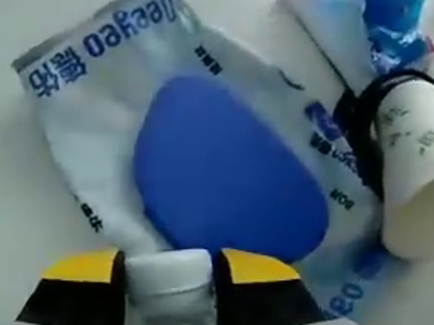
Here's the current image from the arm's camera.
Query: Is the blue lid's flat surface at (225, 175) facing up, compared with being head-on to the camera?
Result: Yep
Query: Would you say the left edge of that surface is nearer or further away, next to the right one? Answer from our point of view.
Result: Nearer
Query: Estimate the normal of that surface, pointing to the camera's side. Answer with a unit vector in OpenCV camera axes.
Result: x=0.16, y=-0.28, z=-0.95
